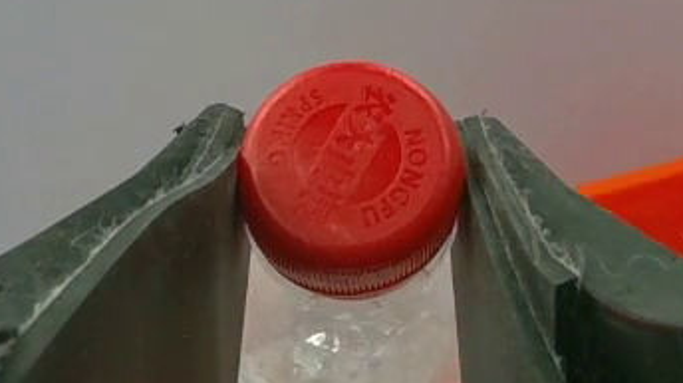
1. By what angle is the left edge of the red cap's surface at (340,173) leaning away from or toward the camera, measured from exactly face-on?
away by 5 deg
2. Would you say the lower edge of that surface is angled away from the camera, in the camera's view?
no
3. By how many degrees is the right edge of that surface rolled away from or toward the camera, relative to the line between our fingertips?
toward by 3 deg
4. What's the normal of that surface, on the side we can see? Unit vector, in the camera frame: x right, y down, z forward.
x=-0.08, y=-0.21, z=-0.97
